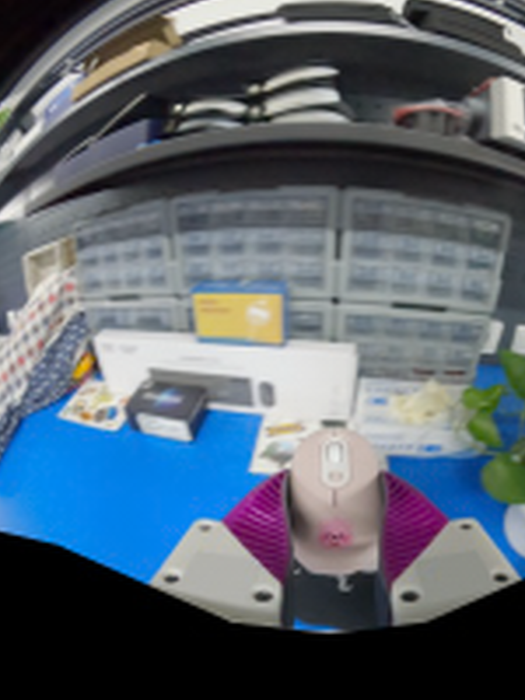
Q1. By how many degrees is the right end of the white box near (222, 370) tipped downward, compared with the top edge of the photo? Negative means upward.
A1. 9

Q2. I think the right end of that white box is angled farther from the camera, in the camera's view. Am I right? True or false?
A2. false

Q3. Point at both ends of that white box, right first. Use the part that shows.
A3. (355, 388) and (94, 348)

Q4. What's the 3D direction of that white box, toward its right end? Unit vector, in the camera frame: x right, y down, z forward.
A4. (0.97, 0.12, -0.23)

